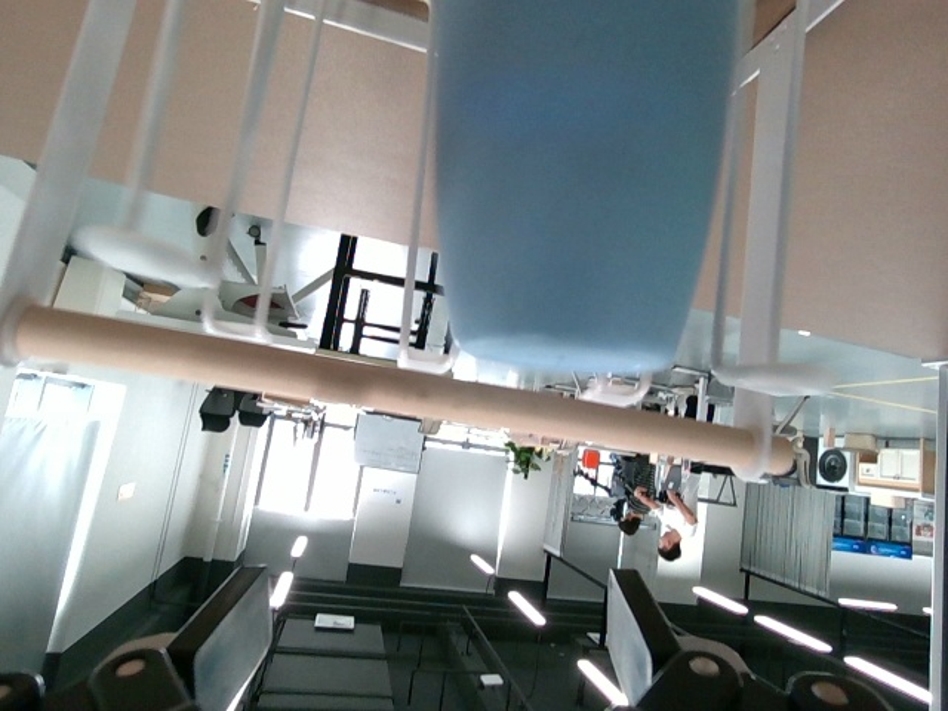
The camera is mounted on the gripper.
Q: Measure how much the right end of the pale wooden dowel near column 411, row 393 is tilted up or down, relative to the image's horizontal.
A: down by 10 degrees
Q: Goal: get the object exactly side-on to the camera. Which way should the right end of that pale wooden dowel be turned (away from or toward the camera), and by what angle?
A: turn it toward the camera by 10 degrees
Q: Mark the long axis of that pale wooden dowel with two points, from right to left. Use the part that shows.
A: column 756, row 452 and column 17, row 326
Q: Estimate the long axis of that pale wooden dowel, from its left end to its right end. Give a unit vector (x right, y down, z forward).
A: [0.96, 0.18, 0.22]
